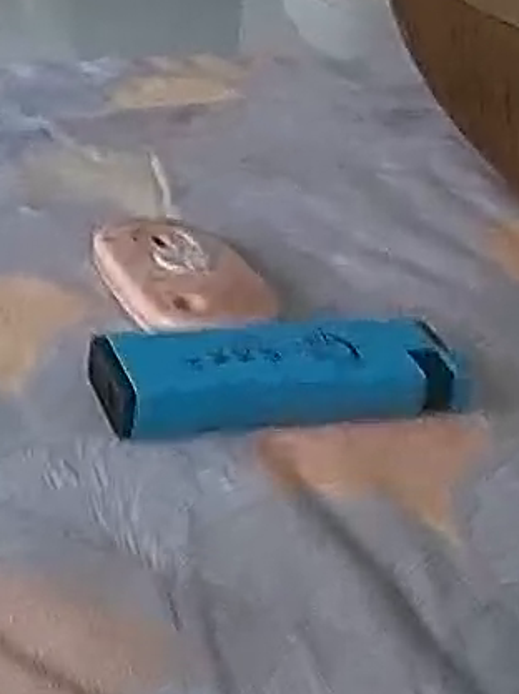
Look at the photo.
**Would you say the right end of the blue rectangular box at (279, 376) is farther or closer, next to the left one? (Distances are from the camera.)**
Farther

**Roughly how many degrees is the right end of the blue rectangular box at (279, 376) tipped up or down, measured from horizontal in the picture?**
Up by 7 degrees

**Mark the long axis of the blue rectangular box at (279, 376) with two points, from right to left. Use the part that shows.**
(466, 358) and (92, 402)

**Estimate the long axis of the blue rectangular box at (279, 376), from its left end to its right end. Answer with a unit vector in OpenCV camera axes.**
[0.89, -0.11, 0.44]

